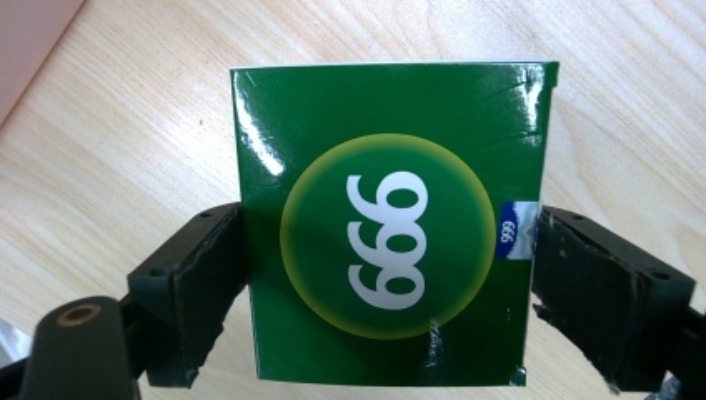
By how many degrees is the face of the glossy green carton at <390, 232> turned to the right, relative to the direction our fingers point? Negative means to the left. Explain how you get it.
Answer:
Normal (right, down, forward): [-0.06, 0.23, -0.97]
Fingers: [-0.01, -0.31, 0.95]
Result: -4
